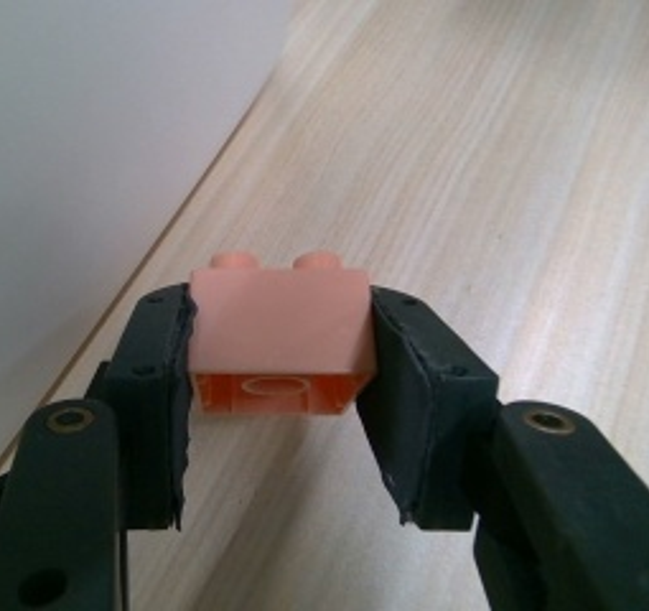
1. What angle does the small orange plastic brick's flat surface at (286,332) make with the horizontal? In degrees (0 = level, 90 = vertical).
5 degrees
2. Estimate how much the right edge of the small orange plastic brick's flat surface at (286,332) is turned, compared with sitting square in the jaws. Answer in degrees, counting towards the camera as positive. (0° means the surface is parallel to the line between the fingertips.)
3
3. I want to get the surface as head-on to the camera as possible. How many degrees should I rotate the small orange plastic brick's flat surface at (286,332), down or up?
Turn it 18 degrees down
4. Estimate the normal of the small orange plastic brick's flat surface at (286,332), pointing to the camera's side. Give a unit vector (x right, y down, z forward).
[0.10, -0.36, -0.93]
